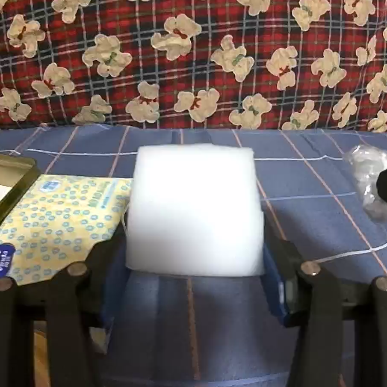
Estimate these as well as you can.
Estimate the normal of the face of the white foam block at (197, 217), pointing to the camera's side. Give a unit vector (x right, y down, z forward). x=-0.02, y=-0.36, z=-0.93
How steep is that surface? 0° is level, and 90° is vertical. 32°
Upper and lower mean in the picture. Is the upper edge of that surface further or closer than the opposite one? further
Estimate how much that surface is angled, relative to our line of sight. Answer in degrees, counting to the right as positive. 0
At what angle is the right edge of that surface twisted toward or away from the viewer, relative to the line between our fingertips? toward the viewer by 2°
